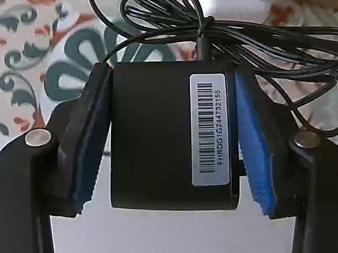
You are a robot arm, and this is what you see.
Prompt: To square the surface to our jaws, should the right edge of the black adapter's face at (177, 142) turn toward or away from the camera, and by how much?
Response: turn it away from the camera by 3°

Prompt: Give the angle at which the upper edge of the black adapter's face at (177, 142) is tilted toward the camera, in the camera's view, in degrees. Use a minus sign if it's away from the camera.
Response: -2

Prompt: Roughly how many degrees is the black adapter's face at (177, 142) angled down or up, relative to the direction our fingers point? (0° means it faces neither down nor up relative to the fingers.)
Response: up by 43°

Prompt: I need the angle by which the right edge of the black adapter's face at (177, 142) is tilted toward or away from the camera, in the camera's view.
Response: toward the camera by 1°

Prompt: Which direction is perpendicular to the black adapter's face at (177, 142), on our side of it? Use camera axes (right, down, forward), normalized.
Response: (-0.04, -0.07, -1.00)

